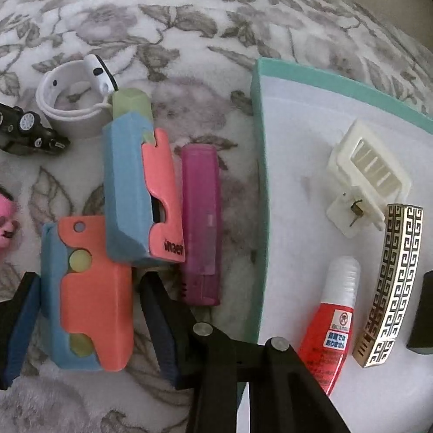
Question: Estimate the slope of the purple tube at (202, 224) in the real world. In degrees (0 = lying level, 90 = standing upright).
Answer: 0°

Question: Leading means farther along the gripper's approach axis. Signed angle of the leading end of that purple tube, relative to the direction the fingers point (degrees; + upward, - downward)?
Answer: 57

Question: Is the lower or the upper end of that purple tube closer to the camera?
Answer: the lower end

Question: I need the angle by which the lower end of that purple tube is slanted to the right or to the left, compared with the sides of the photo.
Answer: 2° to the right

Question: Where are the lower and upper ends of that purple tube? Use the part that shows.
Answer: (201, 305) and (196, 143)

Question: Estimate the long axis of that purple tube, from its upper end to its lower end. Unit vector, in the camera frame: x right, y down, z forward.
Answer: x=0.06, y=0.96, z=-0.29

